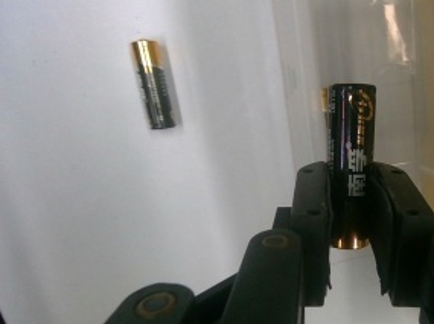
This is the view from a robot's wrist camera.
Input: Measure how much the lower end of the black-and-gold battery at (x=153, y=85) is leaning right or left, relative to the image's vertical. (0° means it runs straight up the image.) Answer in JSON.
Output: {"direction": "right", "degrees": 12}
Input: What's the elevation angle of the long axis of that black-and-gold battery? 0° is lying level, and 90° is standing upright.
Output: 2°
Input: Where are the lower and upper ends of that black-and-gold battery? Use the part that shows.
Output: (x=162, y=128) and (x=144, y=40)
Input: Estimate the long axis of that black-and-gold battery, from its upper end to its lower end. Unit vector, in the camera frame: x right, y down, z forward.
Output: (0.16, 0.98, 0.12)
